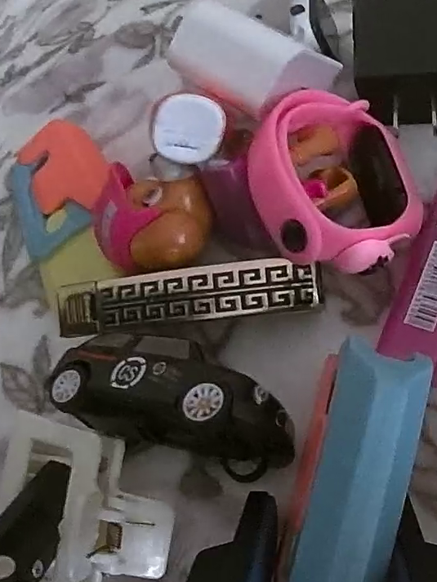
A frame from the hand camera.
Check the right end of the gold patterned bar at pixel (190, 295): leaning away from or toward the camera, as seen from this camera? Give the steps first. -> Ends: right (323, 282); left (57, 312)
Axis, left to right (right, down, forward): (0.95, -0.09, -0.30)
Result: toward
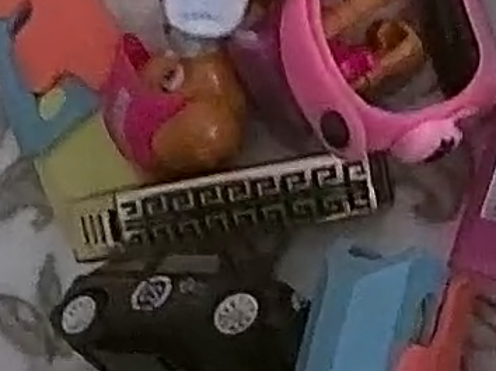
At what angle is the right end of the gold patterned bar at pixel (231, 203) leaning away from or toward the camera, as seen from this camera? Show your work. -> Ends: right (392, 176); left (72, 231)
Axis, left to right (right, down, forward): (0.91, -0.16, -0.38)
Result: 25 degrees toward
